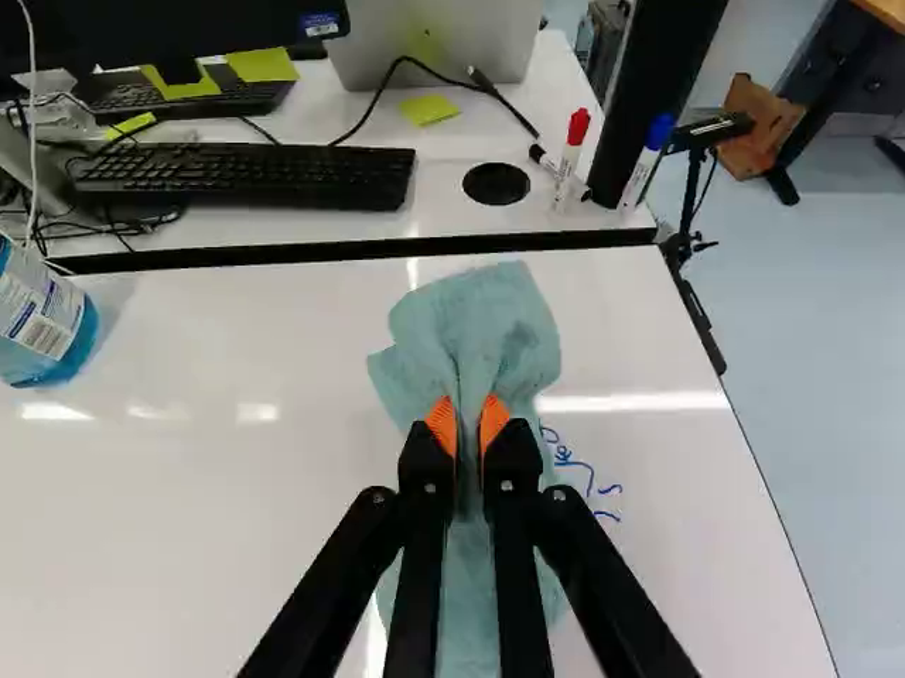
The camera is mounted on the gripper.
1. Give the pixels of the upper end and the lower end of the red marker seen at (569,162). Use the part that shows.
(582,107) and (558,211)
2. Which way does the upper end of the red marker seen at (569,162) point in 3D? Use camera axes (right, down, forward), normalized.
x=-0.07, y=-0.52, z=-0.85
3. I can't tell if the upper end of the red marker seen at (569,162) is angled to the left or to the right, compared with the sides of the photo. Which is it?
right
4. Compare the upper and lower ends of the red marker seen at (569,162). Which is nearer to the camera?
upper
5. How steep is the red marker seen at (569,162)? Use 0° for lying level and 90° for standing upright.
88°
